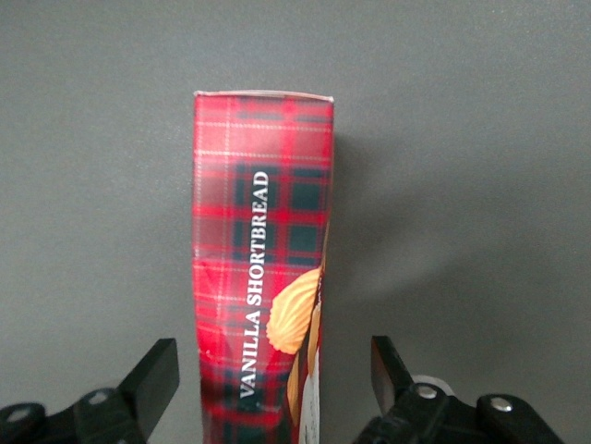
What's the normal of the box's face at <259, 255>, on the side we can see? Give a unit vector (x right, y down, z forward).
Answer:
[-0.01, 0.12, -0.99]
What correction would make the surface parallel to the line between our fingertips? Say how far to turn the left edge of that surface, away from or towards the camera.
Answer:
0°
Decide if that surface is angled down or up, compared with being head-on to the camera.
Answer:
down
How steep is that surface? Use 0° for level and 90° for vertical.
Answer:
3°
